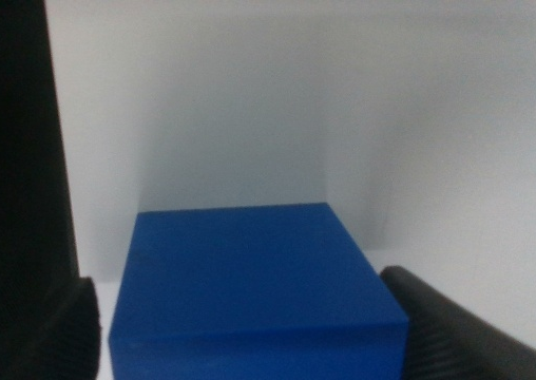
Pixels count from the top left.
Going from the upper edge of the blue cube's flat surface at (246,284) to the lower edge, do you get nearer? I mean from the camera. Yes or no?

yes

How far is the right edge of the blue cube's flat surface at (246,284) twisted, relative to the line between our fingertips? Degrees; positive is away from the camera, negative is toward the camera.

2

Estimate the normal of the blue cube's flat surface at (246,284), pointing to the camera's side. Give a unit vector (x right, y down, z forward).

x=0.03, y=-0.94, z=-0.35

